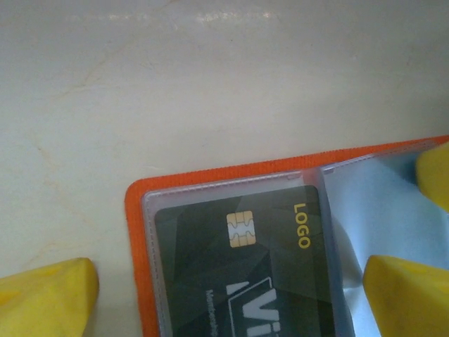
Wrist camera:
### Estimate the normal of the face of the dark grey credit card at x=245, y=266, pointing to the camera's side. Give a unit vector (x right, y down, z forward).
[0.09, -0.02, -1.00]

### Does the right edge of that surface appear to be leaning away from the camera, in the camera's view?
Yes

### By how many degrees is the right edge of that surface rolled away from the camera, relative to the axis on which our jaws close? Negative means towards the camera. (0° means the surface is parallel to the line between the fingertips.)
6

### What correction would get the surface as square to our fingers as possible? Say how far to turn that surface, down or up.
Turn it down by 27 degrees

